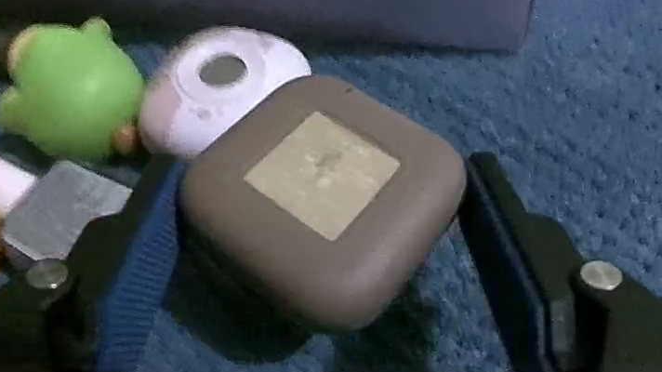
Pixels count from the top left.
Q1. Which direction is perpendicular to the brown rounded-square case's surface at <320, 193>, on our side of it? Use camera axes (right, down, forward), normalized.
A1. x=0.00, y=-0.52, z=-0.86

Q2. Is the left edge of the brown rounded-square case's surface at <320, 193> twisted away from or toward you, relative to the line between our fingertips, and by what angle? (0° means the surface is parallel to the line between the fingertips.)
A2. 1° away

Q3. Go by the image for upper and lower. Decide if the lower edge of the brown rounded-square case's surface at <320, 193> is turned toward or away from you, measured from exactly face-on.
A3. toward

